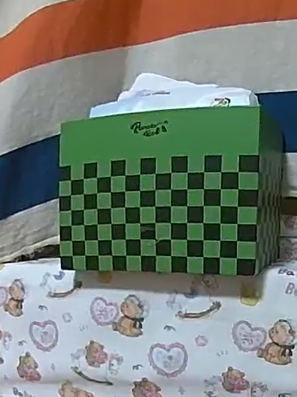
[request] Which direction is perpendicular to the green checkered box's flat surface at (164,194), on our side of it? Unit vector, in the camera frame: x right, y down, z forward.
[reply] (-0.40, 0.00, -0.92)
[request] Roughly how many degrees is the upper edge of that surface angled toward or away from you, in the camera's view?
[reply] away by 1°
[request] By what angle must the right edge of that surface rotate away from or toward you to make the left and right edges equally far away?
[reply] turn it away from me by 22°
